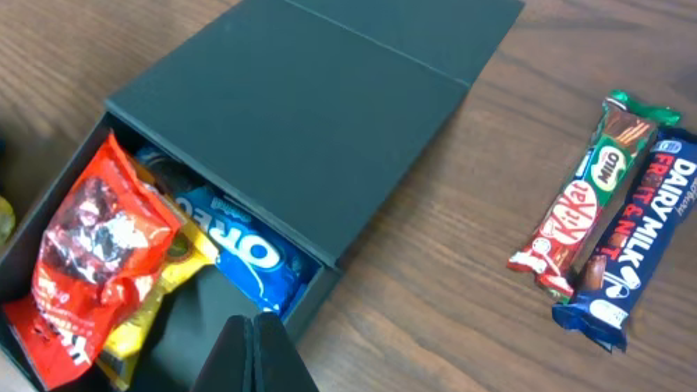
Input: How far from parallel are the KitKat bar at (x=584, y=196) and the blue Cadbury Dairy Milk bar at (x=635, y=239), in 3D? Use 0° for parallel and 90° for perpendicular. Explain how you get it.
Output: Ends: upper (x=649, y=99); lower (x=527, y=283)
Axis, lower to upper (right, down, forward): [0.55, -0.83, 0.12]
Other ends: upper (x=692, y=131); lower (x=583, y=338)
Other axis, lower to upper: [0.49, -0.86, 0.15]
Result: 4 degrees
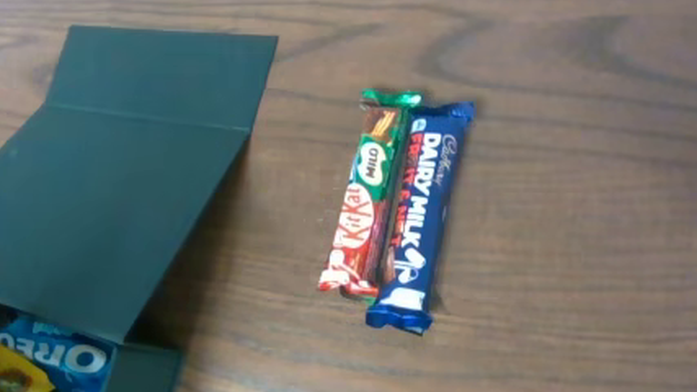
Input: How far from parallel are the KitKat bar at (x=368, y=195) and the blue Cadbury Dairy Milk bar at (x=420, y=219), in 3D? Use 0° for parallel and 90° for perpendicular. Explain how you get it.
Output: Ends: upper (x=391, y=89); lower (x=346, y=295)
Axis, lower to upper (right, down, forward): [0.20, -0.94, 0.28]
Other ends: upper (x=442, y=100); lower (x=399, y=332)
Other axis, lower to upper: [0.19, -0.93, 0.31]
Result: 2 degrees
